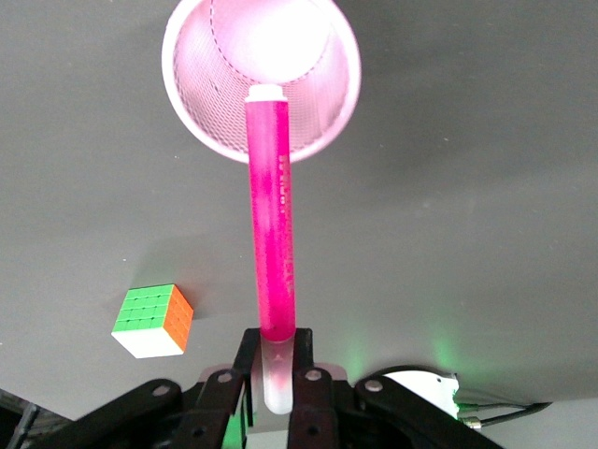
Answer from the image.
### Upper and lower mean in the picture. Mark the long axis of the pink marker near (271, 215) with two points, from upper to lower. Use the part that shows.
(264, 85) and (278, 341)

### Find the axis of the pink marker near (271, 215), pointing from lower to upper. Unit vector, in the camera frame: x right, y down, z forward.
x=-0.03, y=-0.96, z=-0.27

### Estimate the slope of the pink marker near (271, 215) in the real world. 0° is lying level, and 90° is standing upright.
28 degrees

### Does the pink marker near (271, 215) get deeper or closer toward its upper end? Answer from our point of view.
closer

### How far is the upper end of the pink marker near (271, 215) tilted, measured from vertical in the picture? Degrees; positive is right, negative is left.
-3

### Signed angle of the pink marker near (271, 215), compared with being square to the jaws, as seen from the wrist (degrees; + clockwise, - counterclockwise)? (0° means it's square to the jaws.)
0

